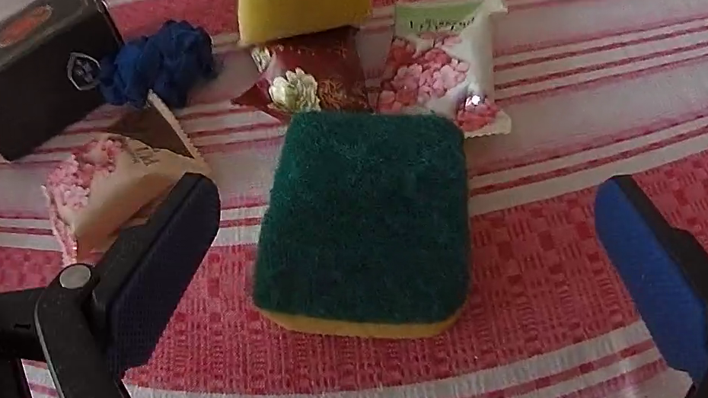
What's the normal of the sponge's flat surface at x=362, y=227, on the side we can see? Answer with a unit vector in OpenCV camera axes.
x=-0.11, y=-0.45, z=-0.89
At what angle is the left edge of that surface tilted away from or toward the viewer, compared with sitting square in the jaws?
2 deg away
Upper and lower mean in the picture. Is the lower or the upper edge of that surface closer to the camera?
Lower
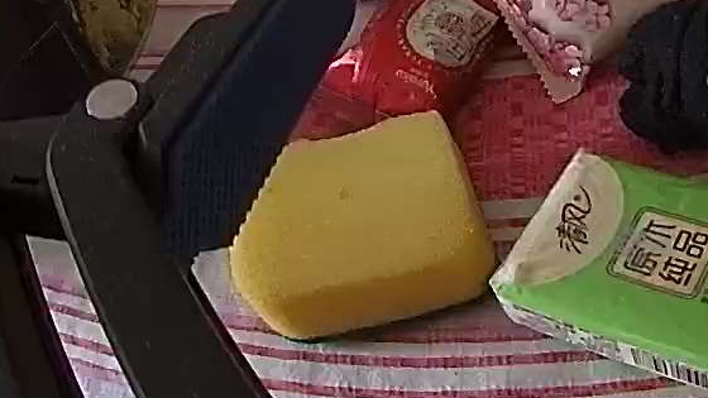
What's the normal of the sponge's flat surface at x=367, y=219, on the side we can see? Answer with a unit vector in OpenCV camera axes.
x=-0.29, y=-0.49, z=-0.82
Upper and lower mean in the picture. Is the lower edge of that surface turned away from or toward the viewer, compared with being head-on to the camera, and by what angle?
29 deg toward
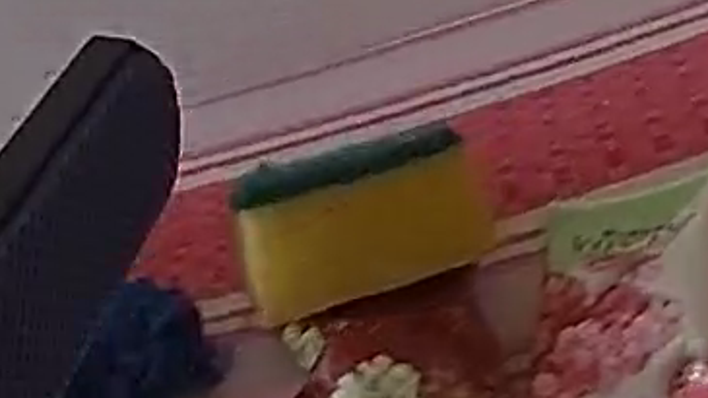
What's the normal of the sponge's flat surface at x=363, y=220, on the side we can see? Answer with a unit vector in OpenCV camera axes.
x=0.08, y=0.01, z=-1.00
